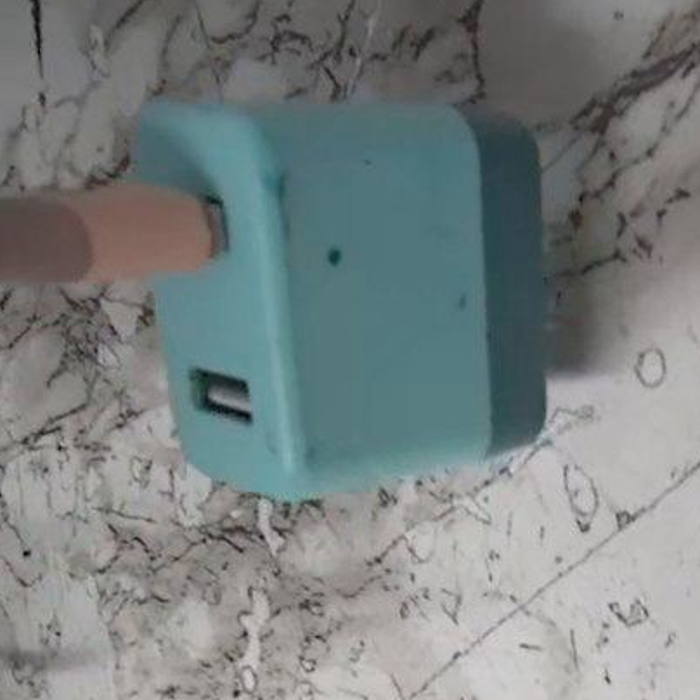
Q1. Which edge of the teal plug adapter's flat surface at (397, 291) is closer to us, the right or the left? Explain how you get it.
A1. Normal (right, down, forward): [0.41, 0.08, -0.91]
Result: left

